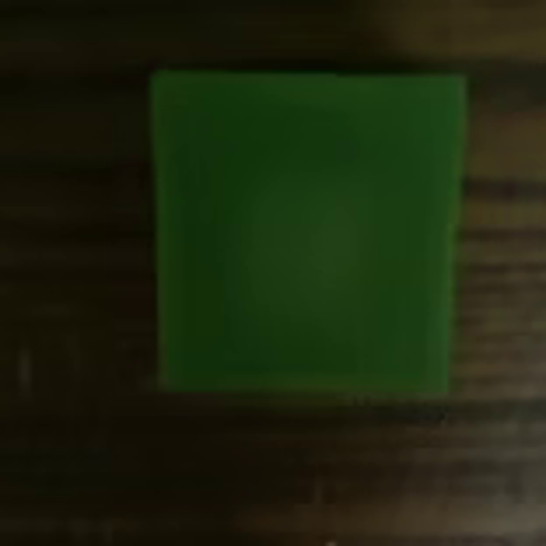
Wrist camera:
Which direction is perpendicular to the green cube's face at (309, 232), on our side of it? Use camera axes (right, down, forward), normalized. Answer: x=-0.03, y=0.13, z=-0.99
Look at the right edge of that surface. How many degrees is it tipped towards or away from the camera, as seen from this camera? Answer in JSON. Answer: {"direction": "none", "degrees": 0}
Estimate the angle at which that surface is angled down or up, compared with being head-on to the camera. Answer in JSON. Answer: {"direction": "down", "degrees": 5}
